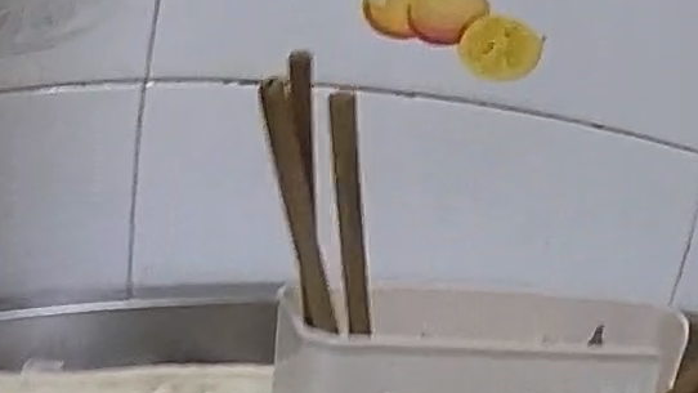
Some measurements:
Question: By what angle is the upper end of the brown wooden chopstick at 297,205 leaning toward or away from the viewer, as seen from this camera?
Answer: 31 degrees toward

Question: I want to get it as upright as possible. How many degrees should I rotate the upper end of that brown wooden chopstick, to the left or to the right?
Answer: Turn it 17 degrees right

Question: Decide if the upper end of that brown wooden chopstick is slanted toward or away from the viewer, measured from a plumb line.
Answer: Toward

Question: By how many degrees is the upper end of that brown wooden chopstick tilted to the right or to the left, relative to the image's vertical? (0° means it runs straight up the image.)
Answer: 12 degrees left

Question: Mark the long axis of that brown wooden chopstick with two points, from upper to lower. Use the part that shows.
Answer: 272,77 and 326,334

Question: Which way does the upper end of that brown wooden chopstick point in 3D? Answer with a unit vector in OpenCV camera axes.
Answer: (-0.15, -0.85, -0.50)

